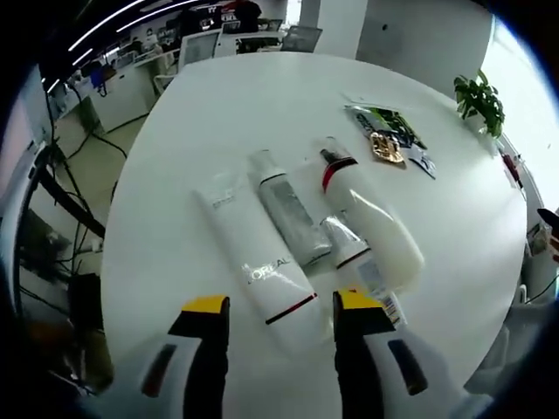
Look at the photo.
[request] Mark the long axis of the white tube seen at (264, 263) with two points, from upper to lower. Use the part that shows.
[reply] (221, 175) and (314, 346)
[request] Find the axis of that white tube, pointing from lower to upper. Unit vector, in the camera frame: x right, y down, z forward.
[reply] (-0.48, -0.72, 0.50)
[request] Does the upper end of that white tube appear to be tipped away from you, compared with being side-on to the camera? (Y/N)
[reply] Y
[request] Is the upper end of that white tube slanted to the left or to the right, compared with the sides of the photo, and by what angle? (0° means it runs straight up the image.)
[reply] 28 degrees to the left
